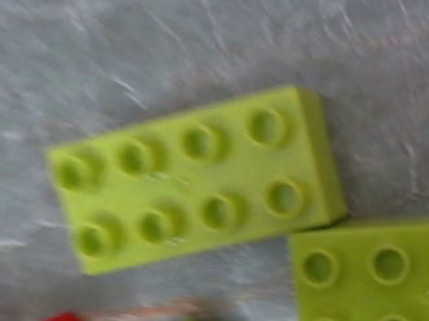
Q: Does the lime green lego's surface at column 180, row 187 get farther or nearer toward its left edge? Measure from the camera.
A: Farther.
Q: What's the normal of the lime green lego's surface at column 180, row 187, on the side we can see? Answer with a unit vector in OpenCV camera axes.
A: [-0.46, 0.04, -0.89]
